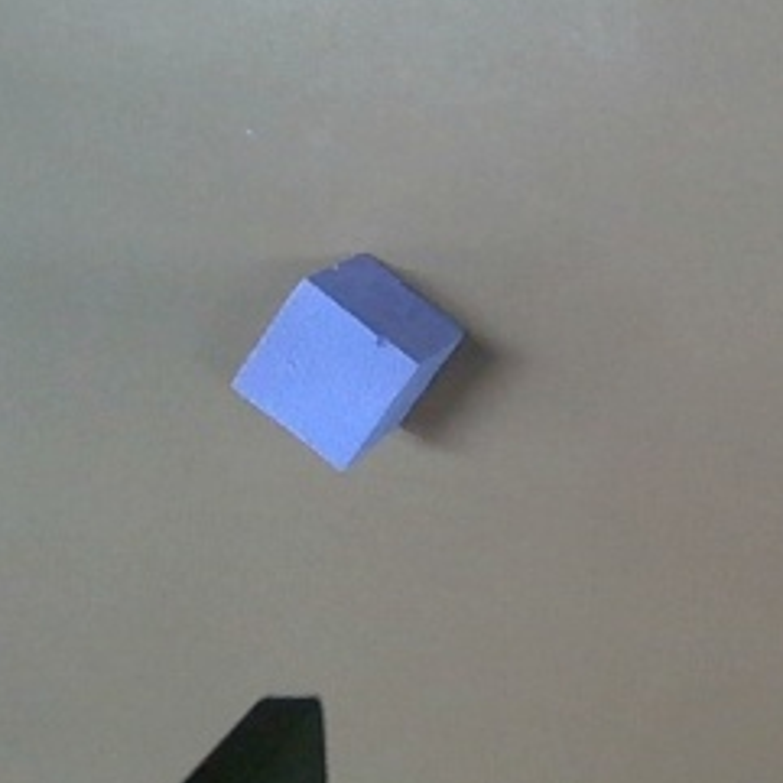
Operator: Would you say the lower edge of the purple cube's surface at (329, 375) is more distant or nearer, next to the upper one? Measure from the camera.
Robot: more distant
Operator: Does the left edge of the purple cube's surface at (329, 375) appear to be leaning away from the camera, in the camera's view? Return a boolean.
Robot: true
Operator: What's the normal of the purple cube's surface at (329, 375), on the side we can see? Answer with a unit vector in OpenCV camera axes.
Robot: (-0.38, 0.26, -0.89)
